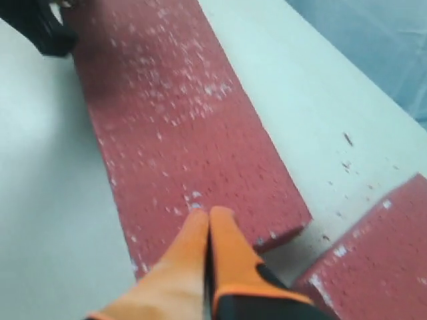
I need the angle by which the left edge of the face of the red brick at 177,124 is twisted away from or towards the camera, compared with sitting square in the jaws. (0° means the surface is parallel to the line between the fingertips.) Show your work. Normal (right, down, forward): x=0.06, y=-0.43, z=-0.90
Line between the fingertips: x=1.00, y=0.02, z=0.02
Result: 2° towards the camera
